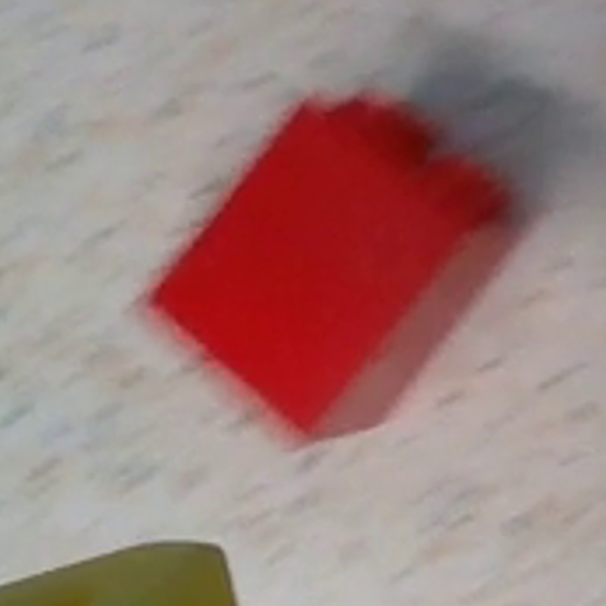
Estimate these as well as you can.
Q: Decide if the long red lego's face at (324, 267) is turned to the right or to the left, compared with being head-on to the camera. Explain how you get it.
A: Normal (right, down, forward): (-0.39, -0.01, -0.92)
Result: left
